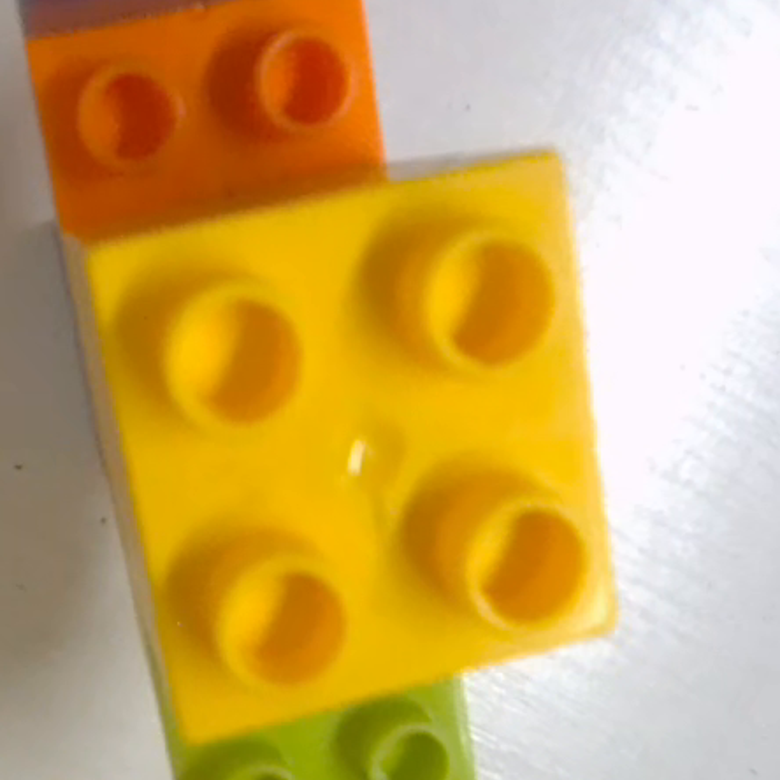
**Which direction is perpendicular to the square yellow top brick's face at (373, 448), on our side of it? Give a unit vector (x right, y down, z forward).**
(0.21, 0.16, -0.96)

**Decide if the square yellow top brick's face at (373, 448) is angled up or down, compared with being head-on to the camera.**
Down.

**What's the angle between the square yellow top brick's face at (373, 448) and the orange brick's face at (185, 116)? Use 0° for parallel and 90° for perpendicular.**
6°.

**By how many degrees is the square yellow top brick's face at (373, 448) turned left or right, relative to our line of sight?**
12° right.

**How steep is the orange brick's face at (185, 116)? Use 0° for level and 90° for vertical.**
10°.

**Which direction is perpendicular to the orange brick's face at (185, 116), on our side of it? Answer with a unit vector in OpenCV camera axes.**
(0.14, 0.08, -0.99)

